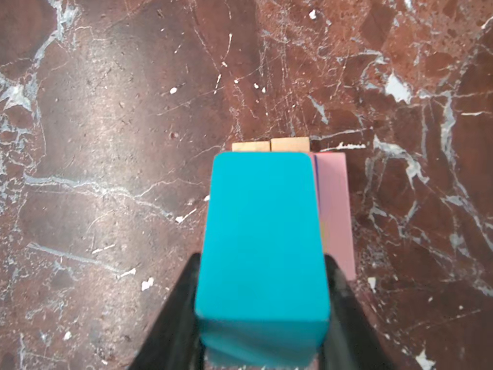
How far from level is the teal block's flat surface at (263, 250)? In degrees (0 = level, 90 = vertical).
40°.

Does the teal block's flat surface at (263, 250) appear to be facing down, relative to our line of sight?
No.

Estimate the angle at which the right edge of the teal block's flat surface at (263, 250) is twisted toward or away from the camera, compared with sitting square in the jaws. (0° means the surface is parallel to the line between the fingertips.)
0°.

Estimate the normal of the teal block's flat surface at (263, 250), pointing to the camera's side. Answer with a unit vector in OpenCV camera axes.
x=-0.02, y=-0.58, z=-0.81

